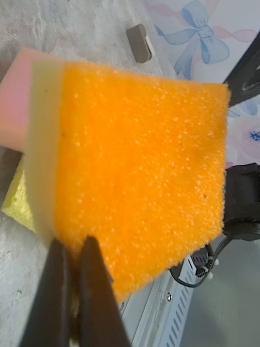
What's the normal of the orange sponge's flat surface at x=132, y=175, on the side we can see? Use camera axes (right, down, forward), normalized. x=0.76, y=0.21, z=-0.62
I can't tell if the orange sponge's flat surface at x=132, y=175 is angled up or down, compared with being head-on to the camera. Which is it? down
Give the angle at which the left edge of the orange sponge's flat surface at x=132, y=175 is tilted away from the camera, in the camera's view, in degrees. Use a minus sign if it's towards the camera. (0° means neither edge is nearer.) -51
